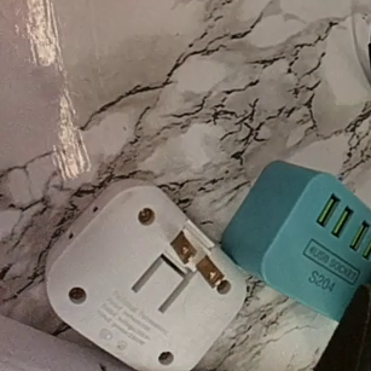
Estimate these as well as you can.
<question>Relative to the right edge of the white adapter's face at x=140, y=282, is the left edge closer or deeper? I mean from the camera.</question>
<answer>closer</answer>
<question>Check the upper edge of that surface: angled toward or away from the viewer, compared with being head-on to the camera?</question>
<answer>toward the viewer</answer>
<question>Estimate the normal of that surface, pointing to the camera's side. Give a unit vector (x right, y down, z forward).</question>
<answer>x=0.34, y=0.15, z=-0.93</answer>
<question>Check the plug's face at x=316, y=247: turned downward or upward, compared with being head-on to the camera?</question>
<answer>downward</answer>
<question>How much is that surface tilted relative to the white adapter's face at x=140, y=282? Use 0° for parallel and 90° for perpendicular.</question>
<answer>2°</answer>
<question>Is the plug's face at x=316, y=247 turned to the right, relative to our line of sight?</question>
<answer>yes</answer>
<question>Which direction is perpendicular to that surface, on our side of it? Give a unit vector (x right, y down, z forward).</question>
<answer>x=0.32, y=0.15, z=-0.94</answer>
